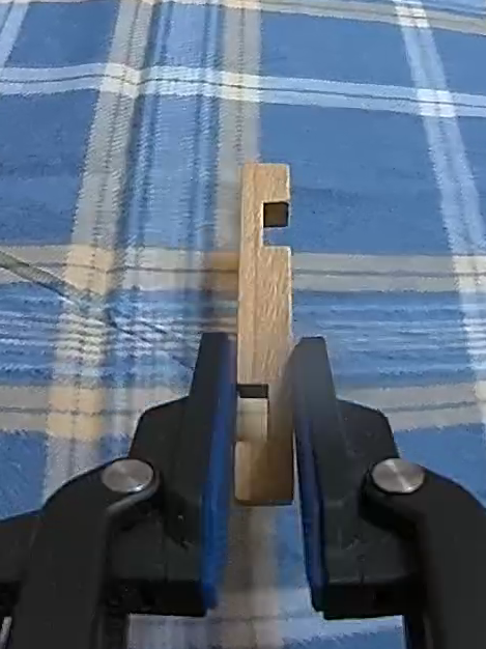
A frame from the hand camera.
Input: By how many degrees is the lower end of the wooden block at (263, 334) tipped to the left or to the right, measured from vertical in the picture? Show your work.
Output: Ends: lower (264, 504); upper (262, 163)
Result: 0 degrees
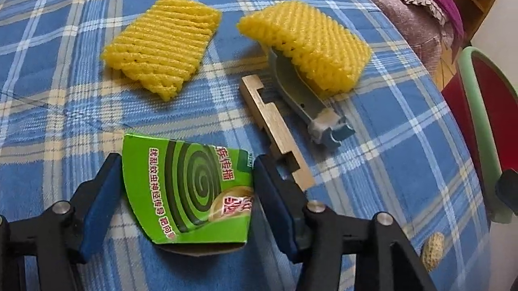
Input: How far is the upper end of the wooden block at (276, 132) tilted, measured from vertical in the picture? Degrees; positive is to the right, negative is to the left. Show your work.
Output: Ends: upper (241, 78); lower (310, 187)
Result: -33
